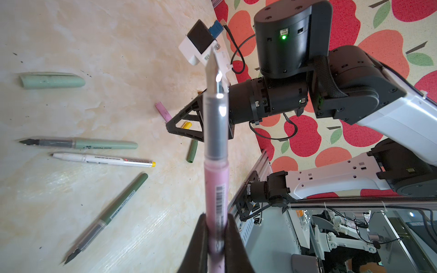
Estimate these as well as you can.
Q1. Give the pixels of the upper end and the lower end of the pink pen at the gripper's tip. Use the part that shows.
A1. (215,49) and (218,272)

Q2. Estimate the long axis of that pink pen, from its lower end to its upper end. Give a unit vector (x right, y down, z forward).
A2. [-0.01, -0.94, -0.33]

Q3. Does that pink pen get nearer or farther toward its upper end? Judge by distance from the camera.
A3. Nearer.

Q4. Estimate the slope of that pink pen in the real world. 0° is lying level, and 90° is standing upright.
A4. 24 degrees.

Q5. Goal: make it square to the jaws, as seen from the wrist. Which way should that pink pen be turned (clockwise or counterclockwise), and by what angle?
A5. Turn it 1 degree CW.

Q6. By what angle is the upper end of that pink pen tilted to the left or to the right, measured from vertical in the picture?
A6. 1 degree left.

